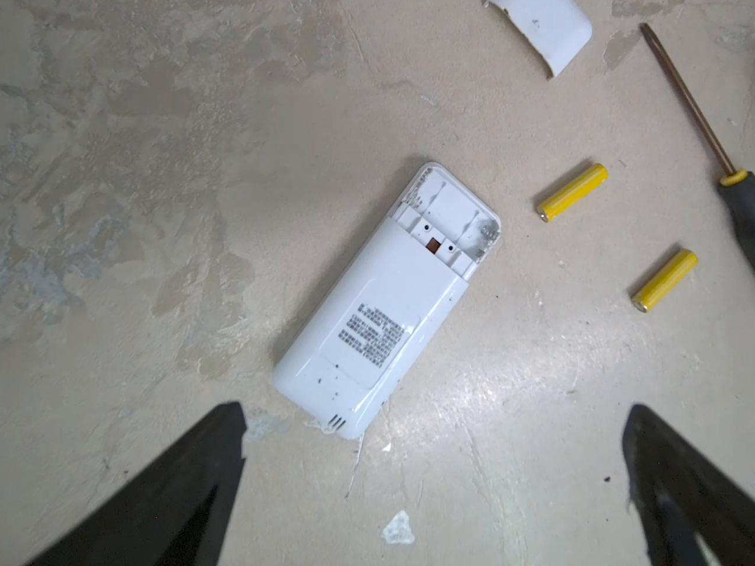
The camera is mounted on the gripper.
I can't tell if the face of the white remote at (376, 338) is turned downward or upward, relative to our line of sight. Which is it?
Downward
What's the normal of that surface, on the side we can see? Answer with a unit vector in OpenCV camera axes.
[0.04, 0.21, -0.98]
